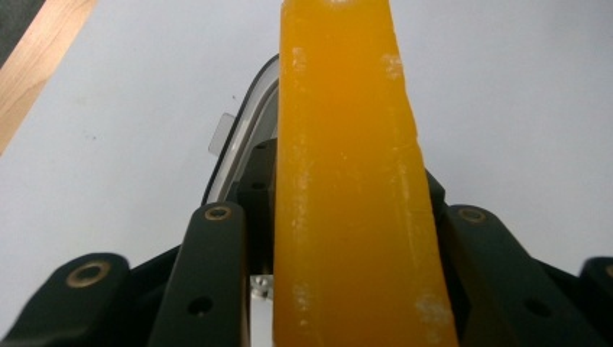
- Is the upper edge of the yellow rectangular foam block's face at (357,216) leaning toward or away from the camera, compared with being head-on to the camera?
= away
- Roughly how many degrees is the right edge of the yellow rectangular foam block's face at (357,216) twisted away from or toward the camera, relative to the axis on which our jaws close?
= 0°
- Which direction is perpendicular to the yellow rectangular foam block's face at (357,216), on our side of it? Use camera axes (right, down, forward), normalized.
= (0.01, -0.36, -0.93)
